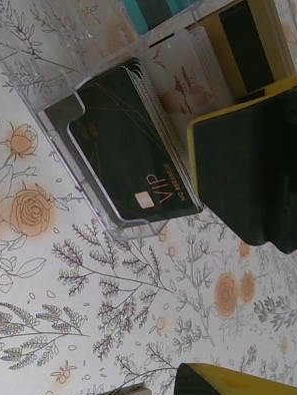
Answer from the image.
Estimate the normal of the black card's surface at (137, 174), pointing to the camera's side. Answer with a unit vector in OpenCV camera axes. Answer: [-0.20, 0.59, -0.78]
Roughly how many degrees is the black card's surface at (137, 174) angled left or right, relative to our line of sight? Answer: Left by 15 degrees
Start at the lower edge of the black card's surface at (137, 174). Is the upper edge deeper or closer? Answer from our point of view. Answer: Closer
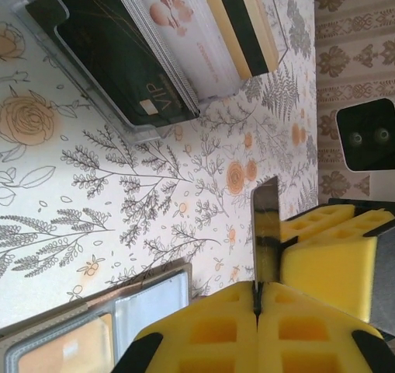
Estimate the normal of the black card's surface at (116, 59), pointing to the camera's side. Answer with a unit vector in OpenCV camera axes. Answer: [-0.18, 0.75, -0.64]
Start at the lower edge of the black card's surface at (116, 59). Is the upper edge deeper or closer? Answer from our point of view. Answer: Closer
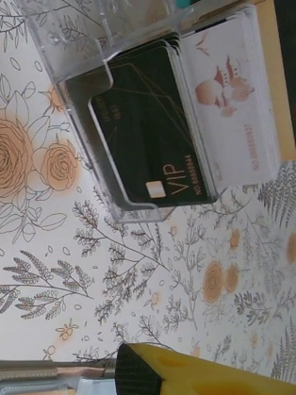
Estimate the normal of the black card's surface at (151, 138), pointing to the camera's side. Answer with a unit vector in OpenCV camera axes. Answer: [-0.28, 0.54, -0.79]
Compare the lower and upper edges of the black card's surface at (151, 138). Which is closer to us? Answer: Upper
